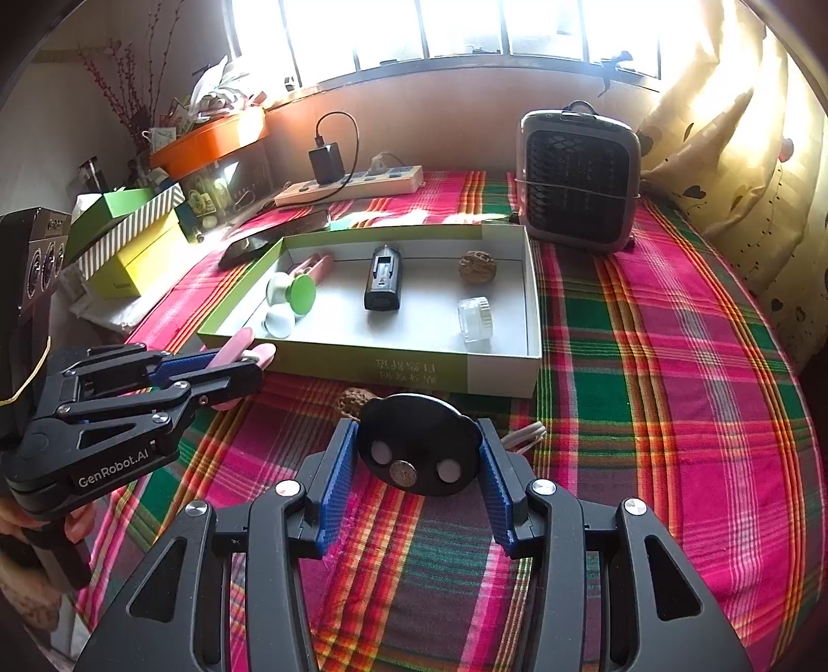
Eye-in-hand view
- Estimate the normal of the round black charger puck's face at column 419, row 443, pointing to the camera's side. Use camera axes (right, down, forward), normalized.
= (-0.31, 0.12, -0.94)
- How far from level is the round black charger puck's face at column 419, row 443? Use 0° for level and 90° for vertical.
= 52 deg.
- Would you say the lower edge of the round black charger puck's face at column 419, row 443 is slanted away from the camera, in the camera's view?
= Yes.
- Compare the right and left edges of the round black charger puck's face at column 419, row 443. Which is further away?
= Left.
